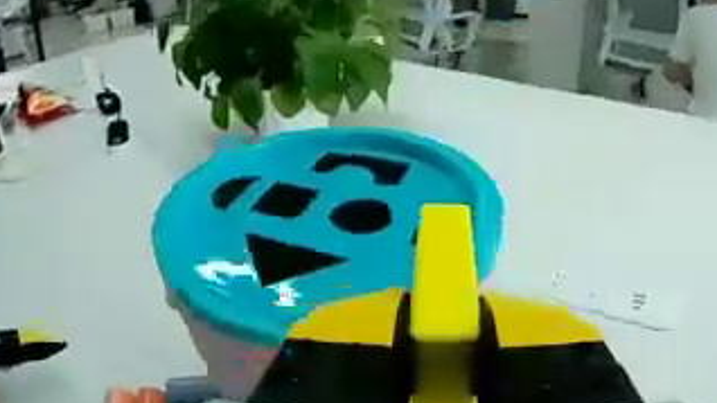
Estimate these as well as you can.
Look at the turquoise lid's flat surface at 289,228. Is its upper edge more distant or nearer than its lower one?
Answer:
more distant
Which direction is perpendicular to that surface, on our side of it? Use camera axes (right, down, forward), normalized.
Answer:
(-0.04, -0.83, -0.55)
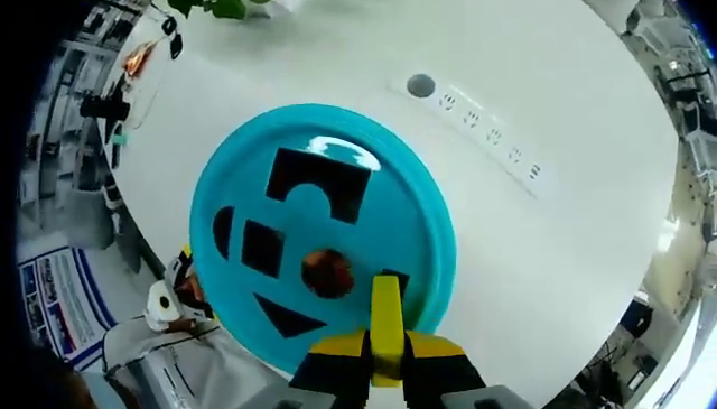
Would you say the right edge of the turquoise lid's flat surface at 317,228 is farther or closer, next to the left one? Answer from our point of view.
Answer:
closer
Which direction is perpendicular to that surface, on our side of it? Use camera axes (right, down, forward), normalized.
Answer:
(-0.17, 0.13, -0.98)
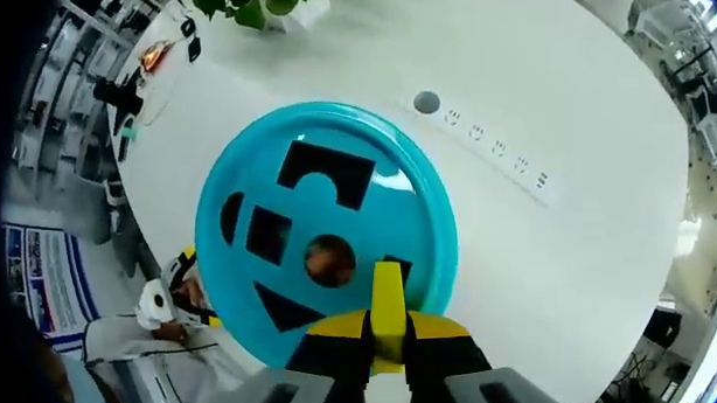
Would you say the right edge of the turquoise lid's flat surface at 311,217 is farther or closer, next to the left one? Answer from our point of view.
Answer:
closer
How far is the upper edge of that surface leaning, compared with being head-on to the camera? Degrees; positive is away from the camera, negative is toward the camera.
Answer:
1
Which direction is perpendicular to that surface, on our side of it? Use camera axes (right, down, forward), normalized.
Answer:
(-0.22, -0.07, -0.97)
